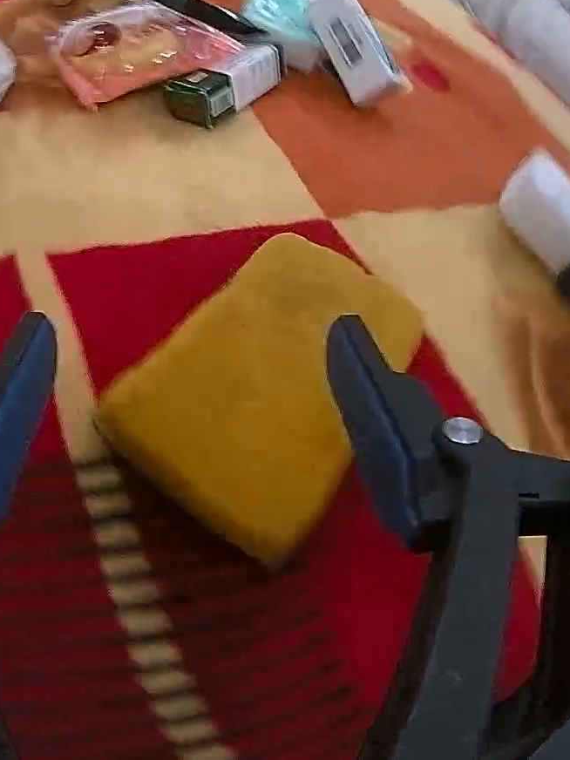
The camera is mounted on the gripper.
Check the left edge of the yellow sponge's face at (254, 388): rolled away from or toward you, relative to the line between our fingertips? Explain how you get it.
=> Normal (right, down, forward): x=0.30, y=-0.39, z=-0.87
Line between the fingertips: x=0.98, y=-0.03, z=0.19
Result: toward
